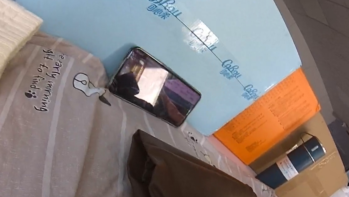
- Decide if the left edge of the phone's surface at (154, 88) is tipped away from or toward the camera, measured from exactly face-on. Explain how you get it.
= Normal (right, down, forward): x=0.52, y=0.30, z=-0.80
Result: Toward
